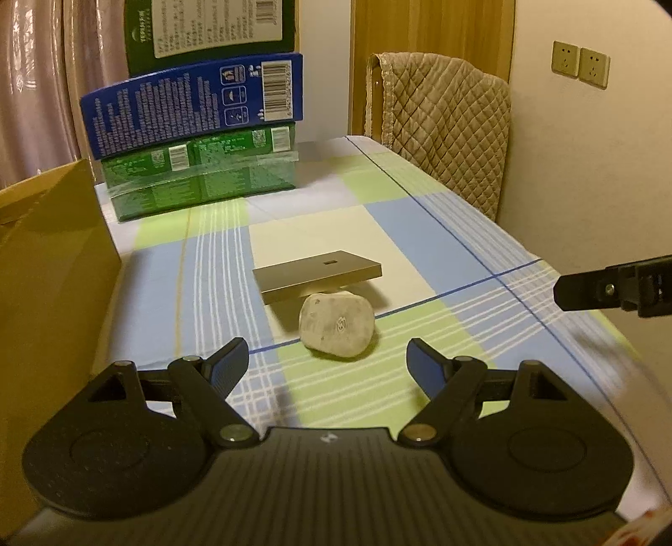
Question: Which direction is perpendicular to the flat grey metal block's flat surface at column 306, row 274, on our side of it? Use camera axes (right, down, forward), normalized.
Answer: (-0.16, -0.95, -0.28)

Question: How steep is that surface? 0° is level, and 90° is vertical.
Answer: 27°.

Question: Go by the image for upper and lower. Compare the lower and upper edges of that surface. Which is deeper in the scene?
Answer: Upper.

